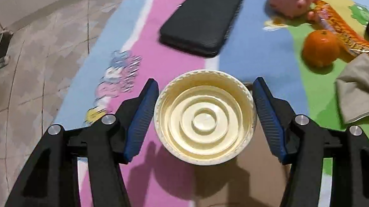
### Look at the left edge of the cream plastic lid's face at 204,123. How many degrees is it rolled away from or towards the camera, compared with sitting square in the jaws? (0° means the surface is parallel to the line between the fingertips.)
away from the camera by 2°

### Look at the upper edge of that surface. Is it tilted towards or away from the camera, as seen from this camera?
away from the camera

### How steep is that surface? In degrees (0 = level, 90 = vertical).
12°

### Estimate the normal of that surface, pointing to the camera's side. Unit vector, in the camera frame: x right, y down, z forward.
(-0.11, -0.28, -0.95)

